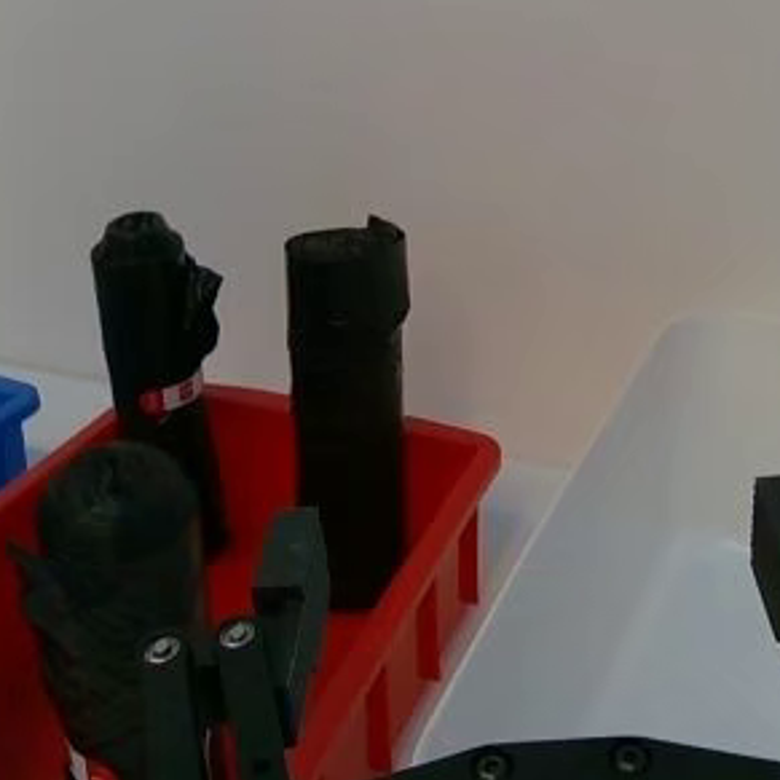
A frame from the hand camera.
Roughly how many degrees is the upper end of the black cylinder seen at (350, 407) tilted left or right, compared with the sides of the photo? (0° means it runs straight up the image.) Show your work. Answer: Ends: upper (343, 219); lower (359, 607)
Result: left by 2°
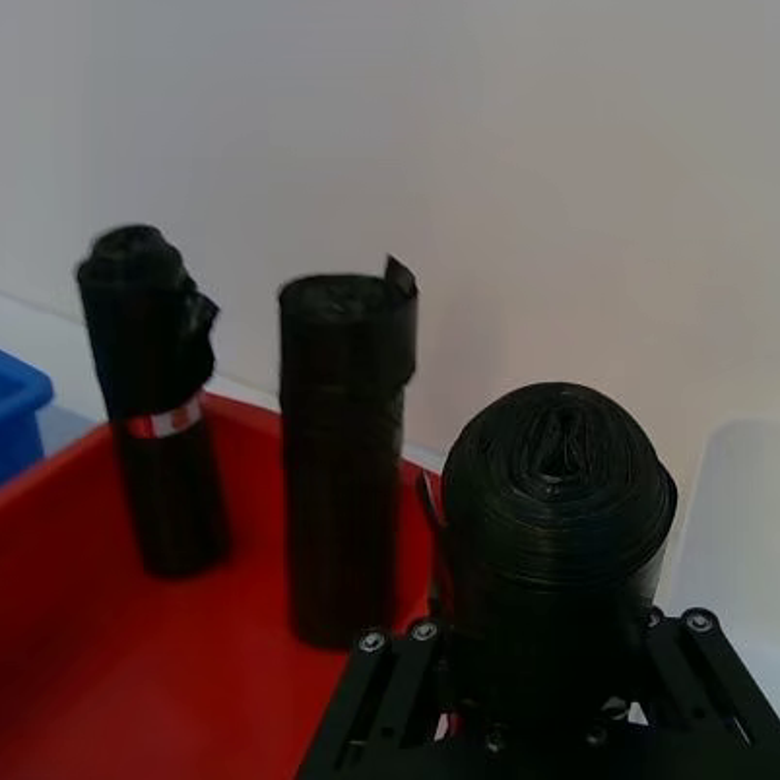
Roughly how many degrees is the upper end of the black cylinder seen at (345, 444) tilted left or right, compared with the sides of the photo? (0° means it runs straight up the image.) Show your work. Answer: Ends: upper (351, 256); lower (338, 647)
Result: right by 2°
